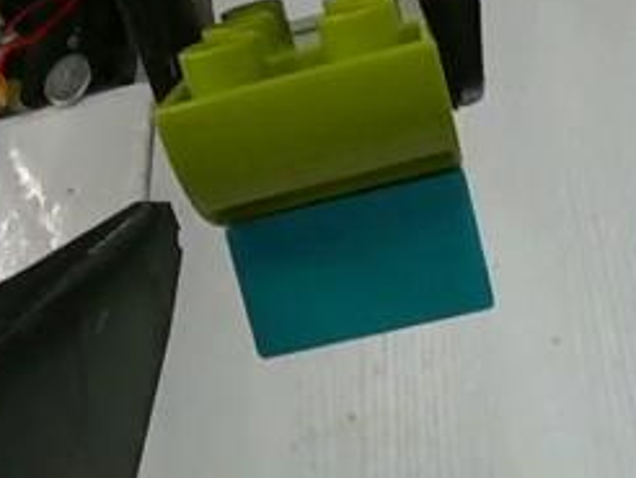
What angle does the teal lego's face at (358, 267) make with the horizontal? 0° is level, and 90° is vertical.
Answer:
47 degrees
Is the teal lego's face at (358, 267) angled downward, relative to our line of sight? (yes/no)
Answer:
yes
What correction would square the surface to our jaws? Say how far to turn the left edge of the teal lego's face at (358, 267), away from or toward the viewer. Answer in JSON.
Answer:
{"turn": "away", "degrees": 1}
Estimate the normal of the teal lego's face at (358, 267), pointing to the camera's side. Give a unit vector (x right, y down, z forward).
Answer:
(-0.08, 0.40, -0.91)
